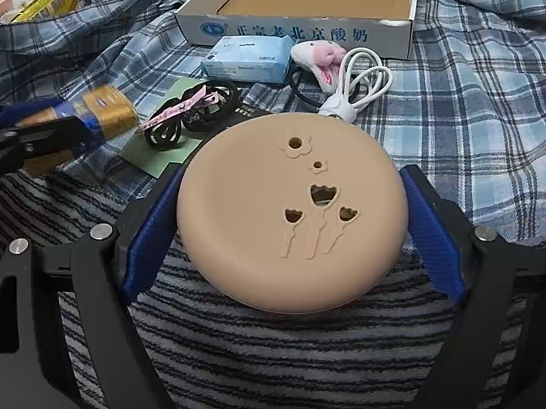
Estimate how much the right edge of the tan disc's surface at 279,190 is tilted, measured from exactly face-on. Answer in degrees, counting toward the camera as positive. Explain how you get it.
Normal (right, down, forward): (-0.02, -0.51, -0.86)
Result: 0
